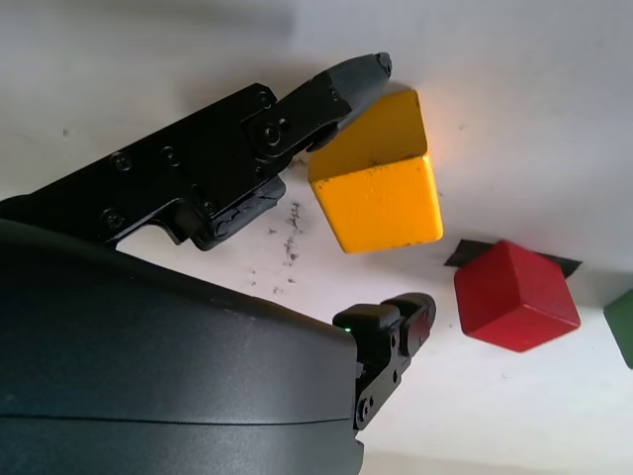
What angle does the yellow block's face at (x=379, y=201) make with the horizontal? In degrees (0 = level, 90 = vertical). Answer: 2 deg
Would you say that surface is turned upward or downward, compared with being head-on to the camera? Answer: down
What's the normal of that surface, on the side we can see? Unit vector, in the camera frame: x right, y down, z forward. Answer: x=-0.10, y=0.72, z=-0.68
